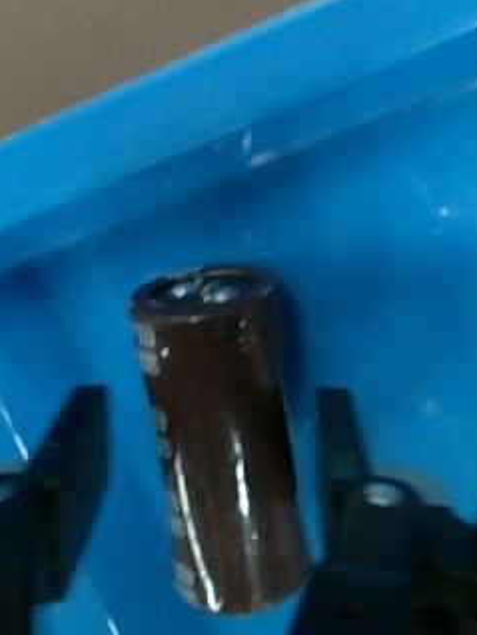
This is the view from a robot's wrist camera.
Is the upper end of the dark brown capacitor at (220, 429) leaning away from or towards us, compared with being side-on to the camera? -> Towards.
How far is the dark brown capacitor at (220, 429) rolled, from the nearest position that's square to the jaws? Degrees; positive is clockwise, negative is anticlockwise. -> -7
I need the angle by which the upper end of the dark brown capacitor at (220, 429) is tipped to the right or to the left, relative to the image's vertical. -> 9 deg left.
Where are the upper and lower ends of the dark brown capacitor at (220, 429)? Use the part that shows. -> (195, 268) and (249, 612)
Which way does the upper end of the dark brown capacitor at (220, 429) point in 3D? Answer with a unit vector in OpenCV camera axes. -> [-0.14, -0.92, -0.35]
